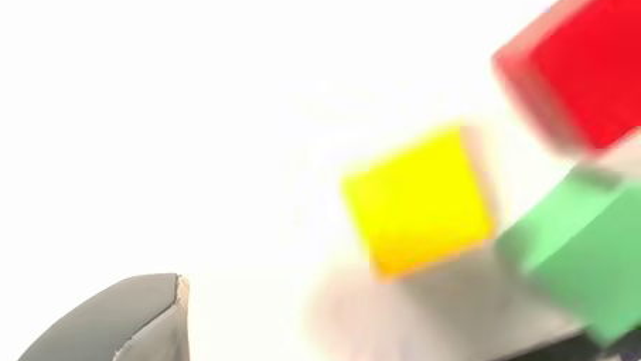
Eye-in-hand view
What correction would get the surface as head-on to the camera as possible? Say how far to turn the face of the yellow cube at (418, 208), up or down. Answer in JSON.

{"turn": "down", "degrees": 1}

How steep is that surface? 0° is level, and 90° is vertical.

13°

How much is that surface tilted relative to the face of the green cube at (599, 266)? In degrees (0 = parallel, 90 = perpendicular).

11°

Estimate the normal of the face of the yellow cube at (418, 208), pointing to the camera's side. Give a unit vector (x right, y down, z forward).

[0.06, -0.07, -1.00]

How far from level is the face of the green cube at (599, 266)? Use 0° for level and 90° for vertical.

2°

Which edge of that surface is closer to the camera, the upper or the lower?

the upper edge

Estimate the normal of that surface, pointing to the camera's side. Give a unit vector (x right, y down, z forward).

[0.02, 0.12, -0.99]

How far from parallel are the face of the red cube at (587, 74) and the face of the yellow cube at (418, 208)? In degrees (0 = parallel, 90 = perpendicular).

12°

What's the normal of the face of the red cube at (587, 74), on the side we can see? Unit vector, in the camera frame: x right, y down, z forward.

[0.02, 0.14, -0.99]

